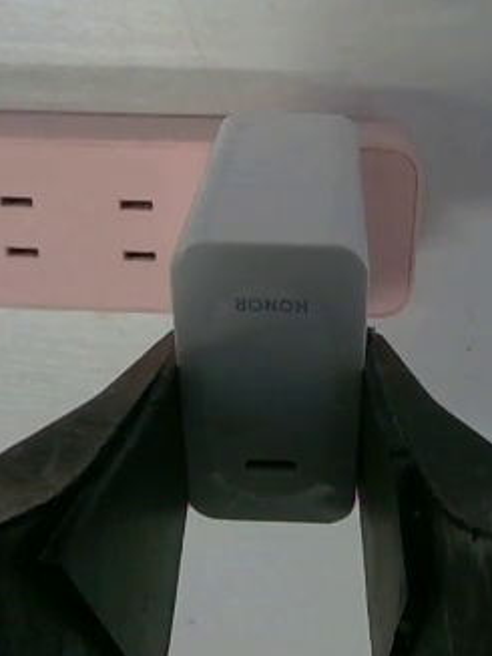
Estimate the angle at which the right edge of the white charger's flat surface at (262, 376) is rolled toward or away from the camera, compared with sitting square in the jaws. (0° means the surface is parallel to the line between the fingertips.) 0 degrees.
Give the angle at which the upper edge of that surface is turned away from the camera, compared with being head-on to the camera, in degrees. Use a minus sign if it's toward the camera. -30
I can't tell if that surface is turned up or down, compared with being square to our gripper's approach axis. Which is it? Up.
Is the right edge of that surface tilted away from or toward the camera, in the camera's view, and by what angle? 4 degrees toward.
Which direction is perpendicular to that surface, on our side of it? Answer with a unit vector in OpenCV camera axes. [-0.08, 0.45, -0.89]
